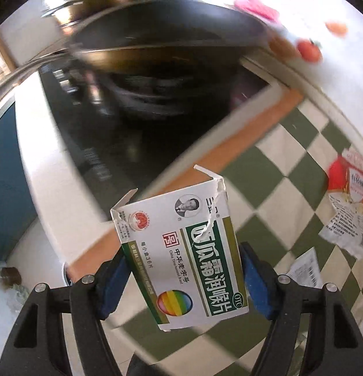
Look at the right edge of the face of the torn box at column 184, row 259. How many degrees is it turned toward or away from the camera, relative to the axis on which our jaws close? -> 4 degrees toward
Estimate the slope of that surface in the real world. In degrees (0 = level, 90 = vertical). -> 13 degrees
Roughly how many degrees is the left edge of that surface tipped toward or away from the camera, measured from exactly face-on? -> 3 degrees away
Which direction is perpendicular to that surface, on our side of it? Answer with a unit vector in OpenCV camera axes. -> x=-0.07, y=-0.08, z=-0.99
